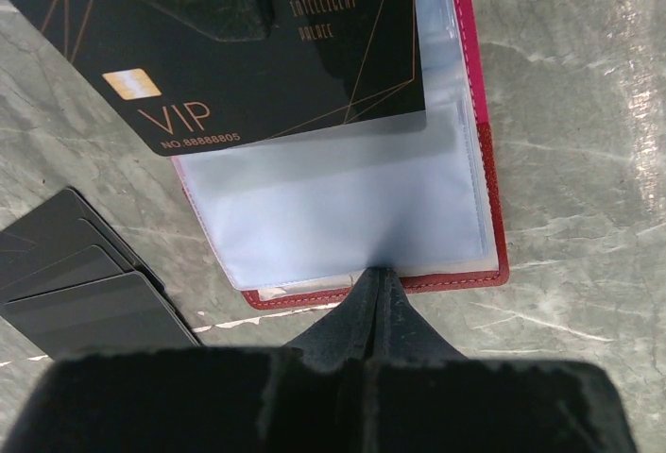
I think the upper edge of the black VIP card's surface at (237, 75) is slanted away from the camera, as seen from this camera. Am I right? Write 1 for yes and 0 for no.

0

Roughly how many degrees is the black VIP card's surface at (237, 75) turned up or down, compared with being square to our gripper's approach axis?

down by 7°

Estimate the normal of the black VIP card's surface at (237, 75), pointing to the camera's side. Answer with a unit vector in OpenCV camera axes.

(-0.02, 0.85, -0.53)

